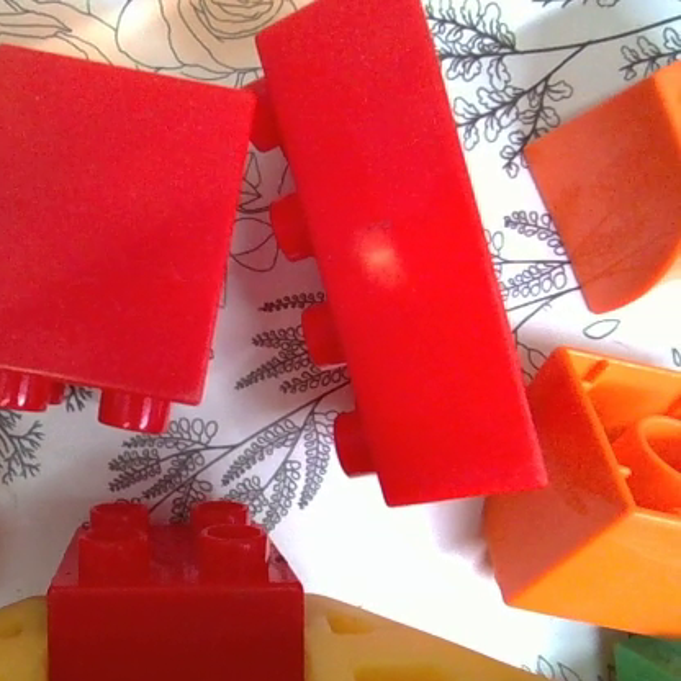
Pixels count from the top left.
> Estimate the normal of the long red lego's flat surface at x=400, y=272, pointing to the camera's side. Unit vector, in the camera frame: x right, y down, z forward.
(-0.04, 0.04, -1.00)
